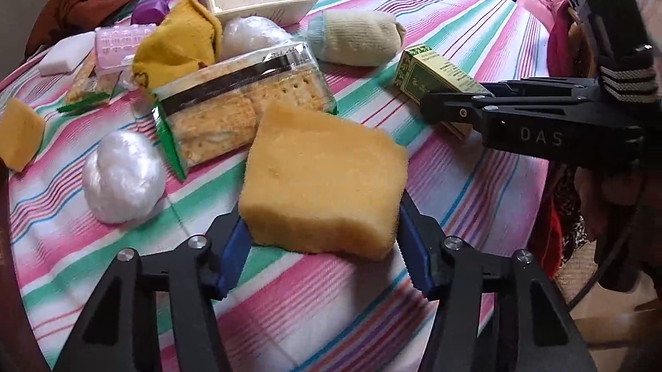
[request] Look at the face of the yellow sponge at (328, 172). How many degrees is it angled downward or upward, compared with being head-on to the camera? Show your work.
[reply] Normal (right, down, forward): [0.16, -0.37, -0.91]
Result: 25° up
